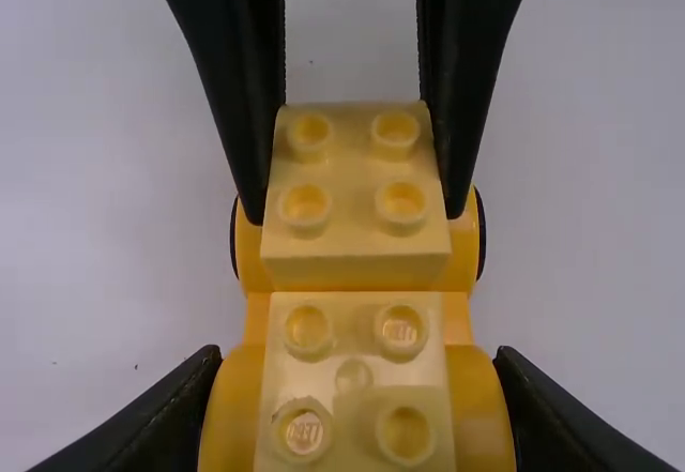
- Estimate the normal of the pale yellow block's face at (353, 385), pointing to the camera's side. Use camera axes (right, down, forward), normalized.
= (-0.03, -0.43, -0.90)
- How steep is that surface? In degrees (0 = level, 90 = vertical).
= 2°.
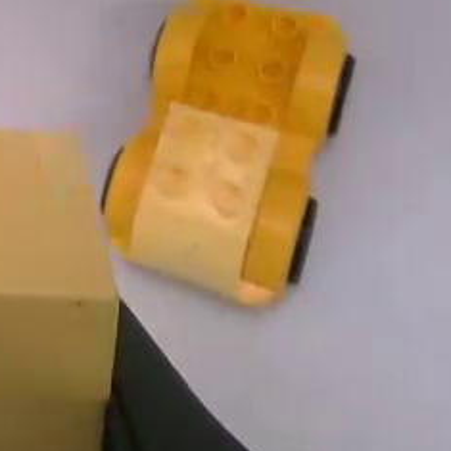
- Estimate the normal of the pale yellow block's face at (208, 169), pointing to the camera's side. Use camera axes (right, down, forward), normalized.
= (-0.01, -0.15, -0.99)
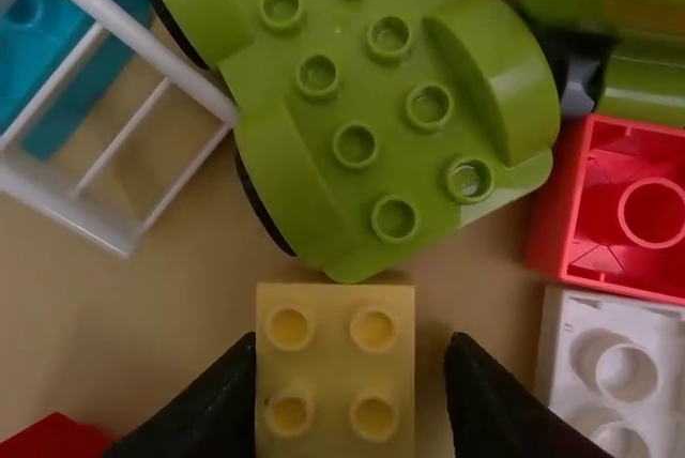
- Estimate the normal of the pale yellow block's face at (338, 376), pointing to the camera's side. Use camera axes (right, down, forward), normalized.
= (-0.02, -0.04, -1.00)
